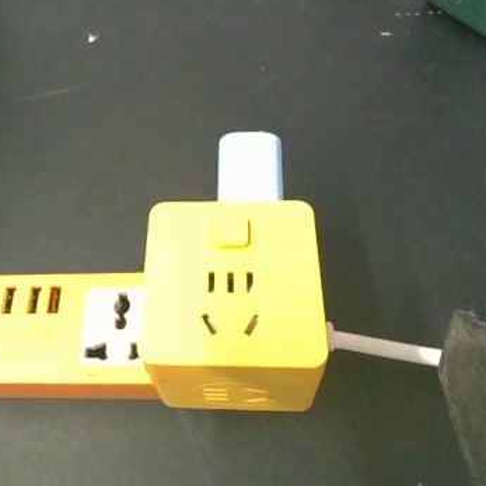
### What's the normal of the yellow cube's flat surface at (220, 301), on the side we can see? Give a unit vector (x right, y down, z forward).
x=-0.01, y=-0.45, z=-0.89

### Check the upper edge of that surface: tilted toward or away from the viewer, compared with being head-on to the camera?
away from the viewer

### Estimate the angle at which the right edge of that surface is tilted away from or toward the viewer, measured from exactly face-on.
toward the viewer by 2°

